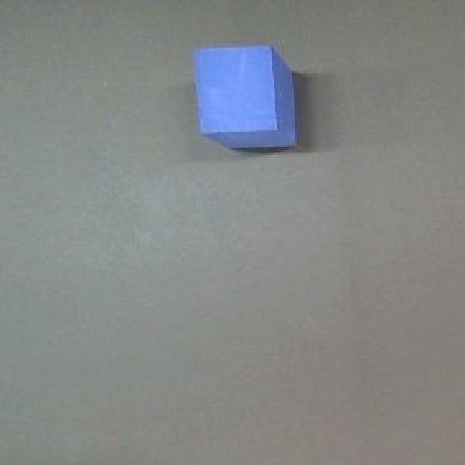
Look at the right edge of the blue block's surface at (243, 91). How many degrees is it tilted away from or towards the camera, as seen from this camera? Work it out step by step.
Normal (right, down, forward): [-0.32, -0.05, -0.95]
Result: 17 degrees towards the camera
